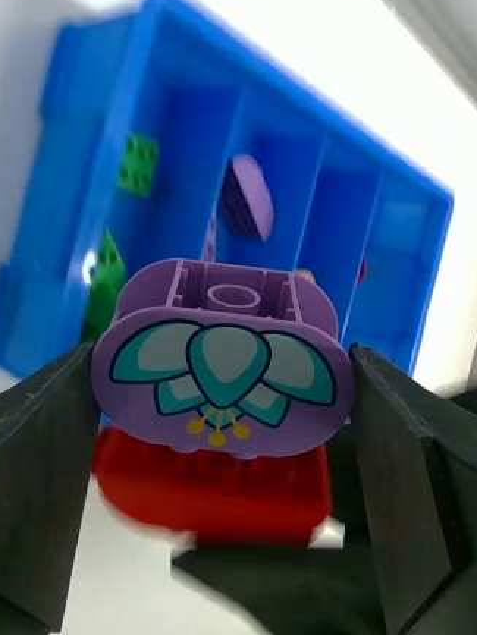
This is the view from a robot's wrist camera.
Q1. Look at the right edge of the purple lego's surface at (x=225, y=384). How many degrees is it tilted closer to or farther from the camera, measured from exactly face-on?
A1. closer to the camera by 4 deg

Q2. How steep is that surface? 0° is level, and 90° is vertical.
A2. 48 deg

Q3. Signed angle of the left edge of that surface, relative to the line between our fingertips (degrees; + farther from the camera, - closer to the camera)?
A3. 1

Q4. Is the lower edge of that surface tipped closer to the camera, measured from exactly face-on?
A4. no

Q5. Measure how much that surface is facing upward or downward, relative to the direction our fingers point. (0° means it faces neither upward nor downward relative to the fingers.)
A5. upward by 28 deg

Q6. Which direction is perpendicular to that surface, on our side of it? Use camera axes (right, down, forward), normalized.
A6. [-0.03, 0.43, -0.90]

